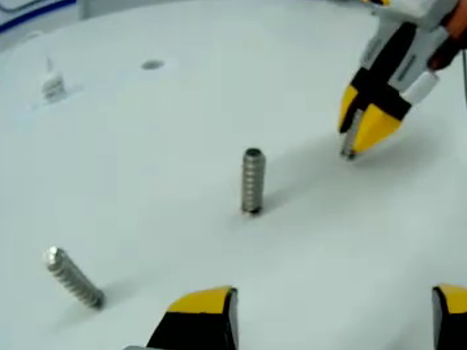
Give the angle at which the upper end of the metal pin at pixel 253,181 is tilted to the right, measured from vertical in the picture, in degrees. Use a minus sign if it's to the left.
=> 3
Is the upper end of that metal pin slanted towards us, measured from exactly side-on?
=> Yes.
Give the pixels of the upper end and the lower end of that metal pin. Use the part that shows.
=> 255,148 and 251,214
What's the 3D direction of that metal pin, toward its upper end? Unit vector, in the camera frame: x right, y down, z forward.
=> x=-0.01, y=-0.71, z=-0.70
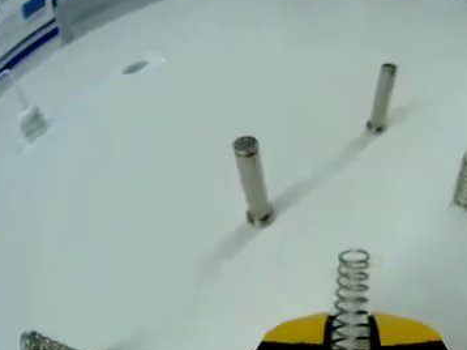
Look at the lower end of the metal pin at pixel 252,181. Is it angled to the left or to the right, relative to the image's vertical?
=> Right.
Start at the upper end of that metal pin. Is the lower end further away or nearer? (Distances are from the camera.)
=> Further away.
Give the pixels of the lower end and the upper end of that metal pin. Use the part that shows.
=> 263,226 and 243,136
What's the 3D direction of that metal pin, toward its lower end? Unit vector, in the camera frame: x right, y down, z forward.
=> x=0.20, y=0.66, z=0.72
